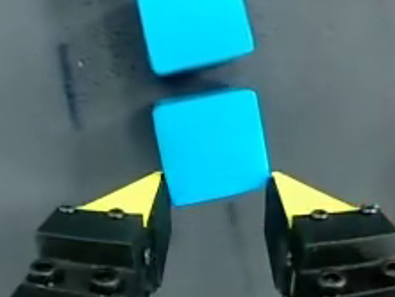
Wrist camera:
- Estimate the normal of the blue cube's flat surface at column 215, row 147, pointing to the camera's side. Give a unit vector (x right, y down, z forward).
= (0.07, 0.13, -0.99)
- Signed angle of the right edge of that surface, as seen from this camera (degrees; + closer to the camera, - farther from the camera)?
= -7
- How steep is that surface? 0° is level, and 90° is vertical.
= 1°
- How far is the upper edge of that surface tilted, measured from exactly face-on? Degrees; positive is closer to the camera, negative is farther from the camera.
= 8
